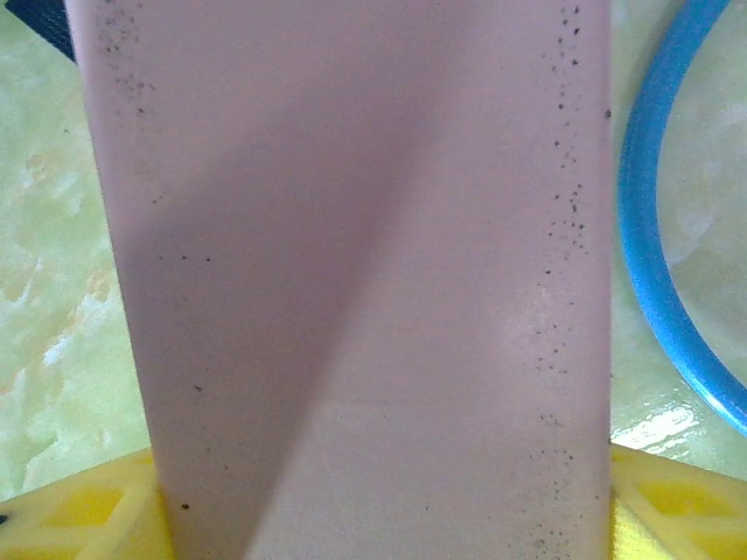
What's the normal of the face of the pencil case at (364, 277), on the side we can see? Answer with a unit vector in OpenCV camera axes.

(-0.04, 0.16, -0.99)

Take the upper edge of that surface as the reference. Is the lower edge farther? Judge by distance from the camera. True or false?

True

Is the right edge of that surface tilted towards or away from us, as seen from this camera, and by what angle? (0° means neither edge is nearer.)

3° towards us

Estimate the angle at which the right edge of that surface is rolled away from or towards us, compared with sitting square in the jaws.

1° towards us

